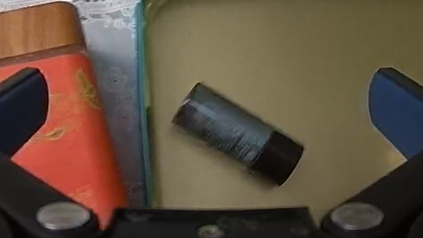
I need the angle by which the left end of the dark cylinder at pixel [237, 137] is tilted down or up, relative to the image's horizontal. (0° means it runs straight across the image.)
34 deg up

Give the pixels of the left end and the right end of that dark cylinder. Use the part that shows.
[183, 99] and [293, 172]

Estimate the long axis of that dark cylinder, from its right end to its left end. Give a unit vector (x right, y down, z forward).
[-0.82, -0.57, 0.04]

